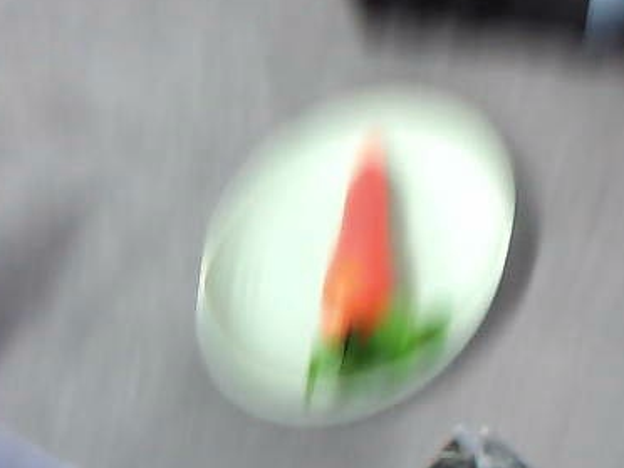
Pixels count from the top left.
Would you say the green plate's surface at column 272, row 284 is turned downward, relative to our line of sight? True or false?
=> False
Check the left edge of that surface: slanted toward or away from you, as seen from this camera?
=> Away from me
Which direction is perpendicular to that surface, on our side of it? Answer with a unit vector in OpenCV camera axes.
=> [-0.42, -0.57, -0.71]
